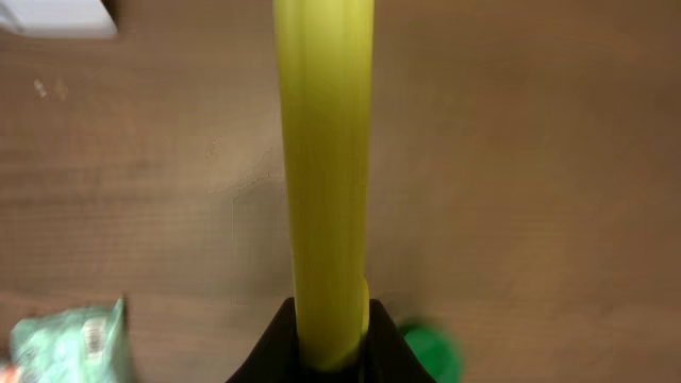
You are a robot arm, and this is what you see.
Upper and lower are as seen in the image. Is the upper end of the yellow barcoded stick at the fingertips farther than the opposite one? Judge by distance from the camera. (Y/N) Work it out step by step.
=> Ends: upper 320,0; lower 331,370
Axis, lower to upper (right, down, forward): x=-0.01, y=-0.94, z=-0.35
Result: N
